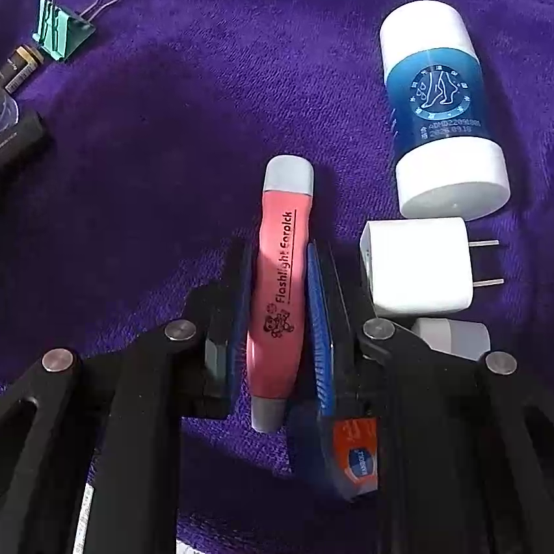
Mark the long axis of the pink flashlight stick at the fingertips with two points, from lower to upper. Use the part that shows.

(265,433) and (292,155)

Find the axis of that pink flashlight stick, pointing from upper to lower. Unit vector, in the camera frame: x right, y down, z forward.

(-0.10, 0.98, -0.17)

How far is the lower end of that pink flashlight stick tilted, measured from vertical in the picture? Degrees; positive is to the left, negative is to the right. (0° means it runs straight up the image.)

6

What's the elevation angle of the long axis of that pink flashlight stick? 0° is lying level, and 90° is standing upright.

1 deg

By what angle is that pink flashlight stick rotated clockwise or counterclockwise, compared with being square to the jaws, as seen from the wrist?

7 deg CW

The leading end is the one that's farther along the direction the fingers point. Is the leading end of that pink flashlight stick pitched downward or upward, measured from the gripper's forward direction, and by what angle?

47 deg up

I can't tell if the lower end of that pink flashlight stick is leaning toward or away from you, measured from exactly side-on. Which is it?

toward

